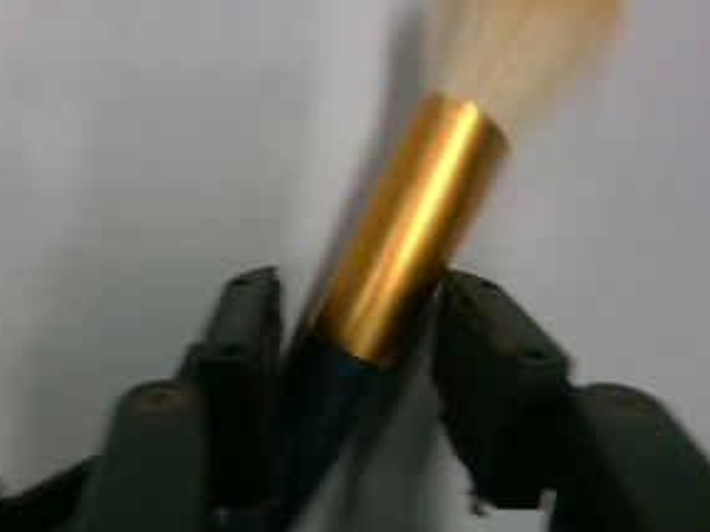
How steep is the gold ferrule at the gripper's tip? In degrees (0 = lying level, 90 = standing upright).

0 degrees

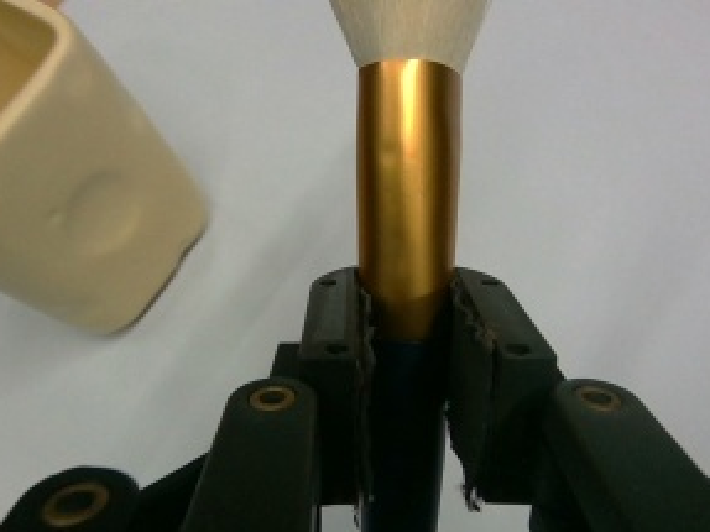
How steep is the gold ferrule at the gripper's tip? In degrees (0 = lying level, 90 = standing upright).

36 degrees

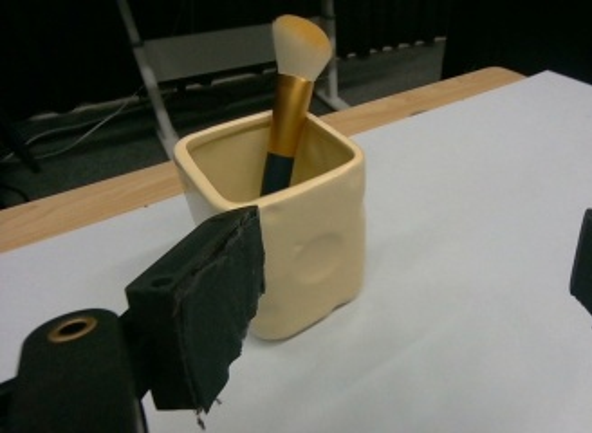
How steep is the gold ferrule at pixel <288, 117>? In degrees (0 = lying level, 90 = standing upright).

61 degrees

